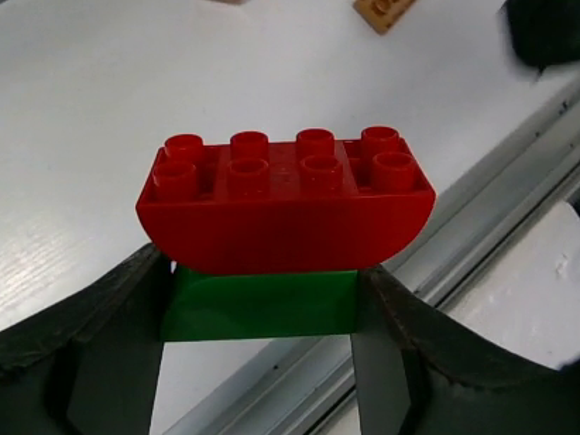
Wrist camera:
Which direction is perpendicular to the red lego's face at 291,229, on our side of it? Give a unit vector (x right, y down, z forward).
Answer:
(0.02, 0.53, -0.85)
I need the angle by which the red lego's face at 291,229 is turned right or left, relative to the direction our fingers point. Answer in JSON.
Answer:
{"direction": "right", "degrees": 1}
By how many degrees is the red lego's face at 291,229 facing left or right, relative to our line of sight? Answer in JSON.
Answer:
{"direction": "right", "degrees": 2}
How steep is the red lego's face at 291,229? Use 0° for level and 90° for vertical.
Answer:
40 deg.
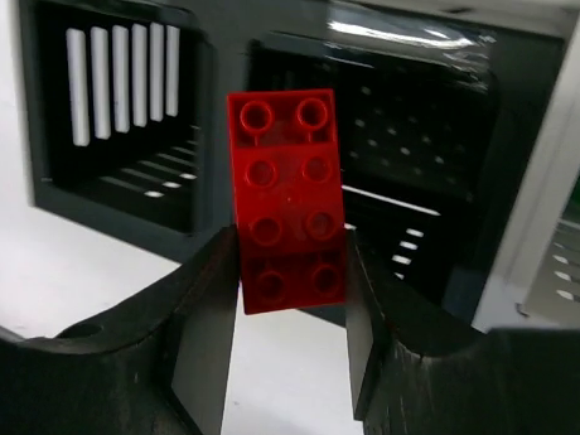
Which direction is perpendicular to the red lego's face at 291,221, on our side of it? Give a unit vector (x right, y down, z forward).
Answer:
(0.07, 0.07, -1.00)
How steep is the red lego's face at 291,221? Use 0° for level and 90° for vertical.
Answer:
35 deg.
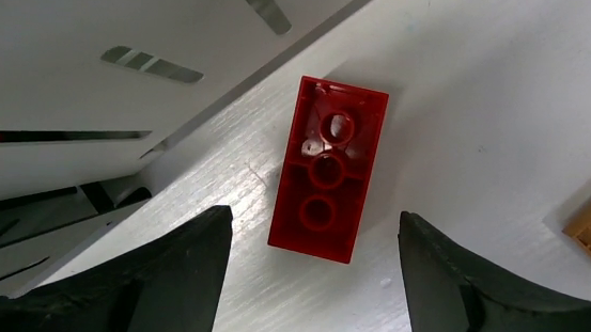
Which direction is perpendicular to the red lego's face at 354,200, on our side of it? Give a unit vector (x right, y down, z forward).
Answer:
(-0.15, 0.09, -0.98)
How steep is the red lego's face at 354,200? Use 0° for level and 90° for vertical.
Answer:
1 deg.
